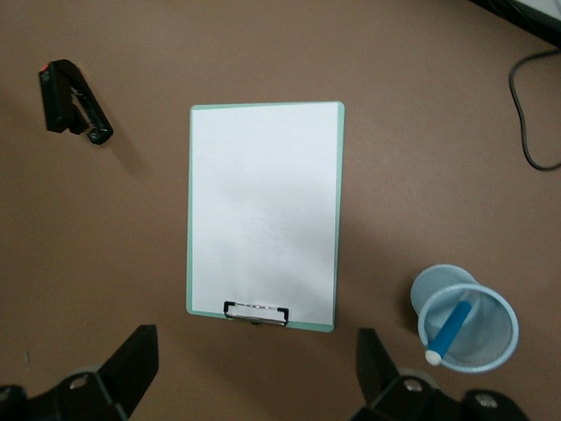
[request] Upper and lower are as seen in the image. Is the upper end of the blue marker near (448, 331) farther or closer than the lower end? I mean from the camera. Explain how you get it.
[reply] Ends: upper (468, 301); lower (429, 362)
Axis, lower to upper (right, down, forward): x=0.69, y=-0.36, z=0.63
Result: farther
